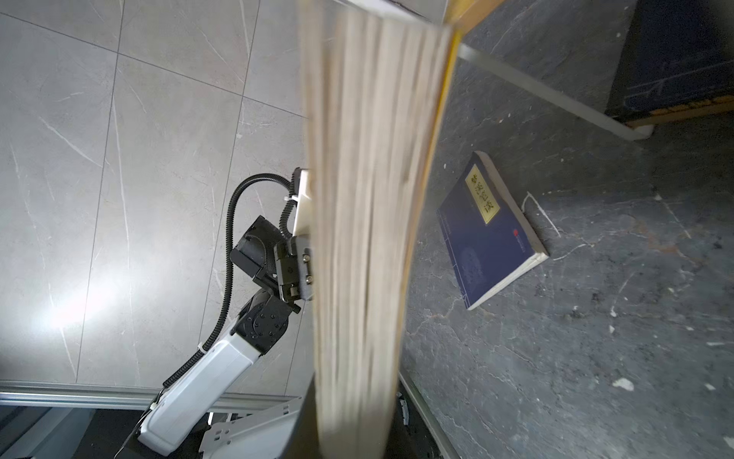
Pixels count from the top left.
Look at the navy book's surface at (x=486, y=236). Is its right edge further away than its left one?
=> no
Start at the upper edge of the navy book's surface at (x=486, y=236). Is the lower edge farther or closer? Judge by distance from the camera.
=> closer
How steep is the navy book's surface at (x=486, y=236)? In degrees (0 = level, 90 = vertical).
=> 5 degrees
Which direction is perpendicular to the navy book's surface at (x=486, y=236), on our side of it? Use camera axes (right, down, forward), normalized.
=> (-0.96, -0.17, -0.24)
